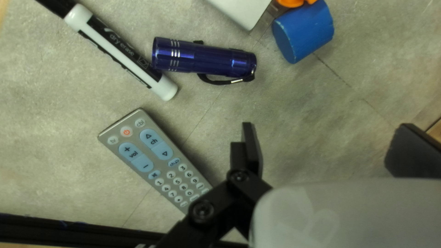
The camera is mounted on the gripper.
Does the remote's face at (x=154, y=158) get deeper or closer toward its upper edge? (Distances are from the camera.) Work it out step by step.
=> Normal (right, down, forward): (0.28, 0.50, -0.82)
Result: Closer.
